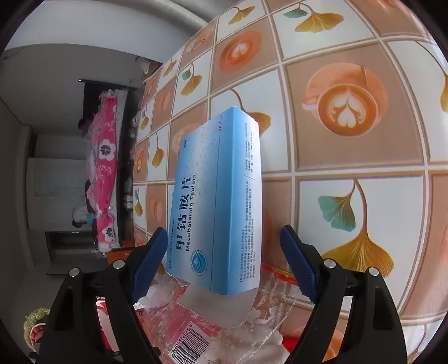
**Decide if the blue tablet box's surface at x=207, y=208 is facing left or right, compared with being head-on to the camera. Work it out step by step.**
Normal (right, down, forward): [-0.67, -0.25, -0.70]
Result: Left

